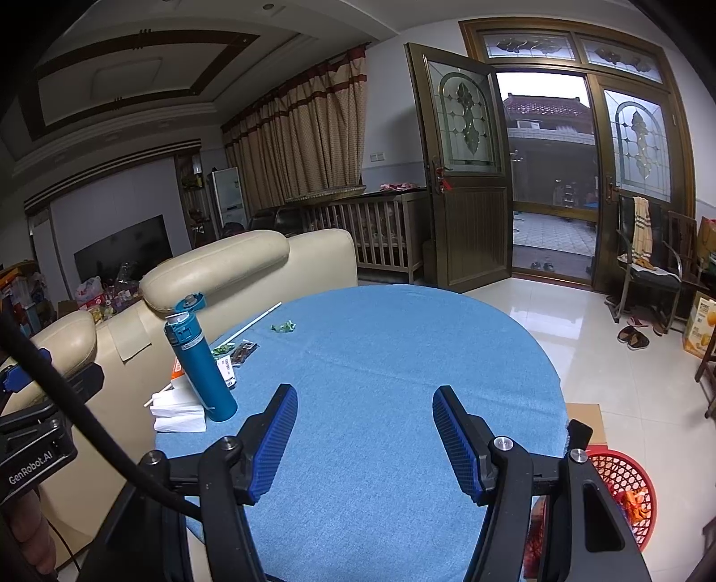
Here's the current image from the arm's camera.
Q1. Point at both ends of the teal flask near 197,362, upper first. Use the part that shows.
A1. 171,302 and 228,419

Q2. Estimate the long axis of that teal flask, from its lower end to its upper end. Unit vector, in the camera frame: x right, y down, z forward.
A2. [-0.15, -0.92, -0.37]

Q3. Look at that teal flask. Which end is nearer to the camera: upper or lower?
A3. upper

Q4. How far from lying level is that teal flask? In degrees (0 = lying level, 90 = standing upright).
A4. 89°

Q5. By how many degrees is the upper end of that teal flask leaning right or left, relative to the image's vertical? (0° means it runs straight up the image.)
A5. left by 26°

